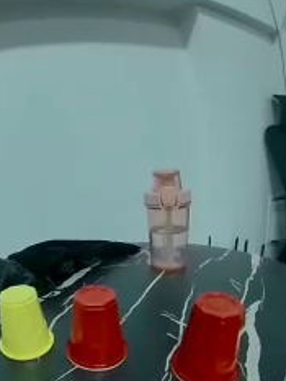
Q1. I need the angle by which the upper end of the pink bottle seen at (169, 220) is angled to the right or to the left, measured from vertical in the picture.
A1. 0 degrees

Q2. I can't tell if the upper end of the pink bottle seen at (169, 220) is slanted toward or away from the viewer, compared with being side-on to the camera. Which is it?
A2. toward

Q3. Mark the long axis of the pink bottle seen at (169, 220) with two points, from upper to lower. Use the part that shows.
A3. (167, 169) and (167, 271)

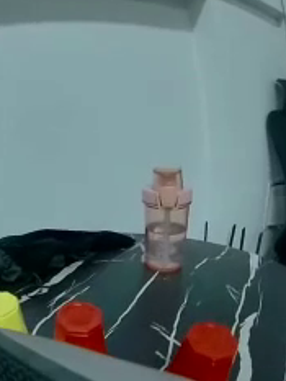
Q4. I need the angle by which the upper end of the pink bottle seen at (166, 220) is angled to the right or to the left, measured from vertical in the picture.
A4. right by 3 degrees

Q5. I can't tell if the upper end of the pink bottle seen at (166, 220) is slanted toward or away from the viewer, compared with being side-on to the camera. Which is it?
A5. toward

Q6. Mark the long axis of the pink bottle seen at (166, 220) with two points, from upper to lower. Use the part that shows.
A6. (167, 167) and (161, 273)

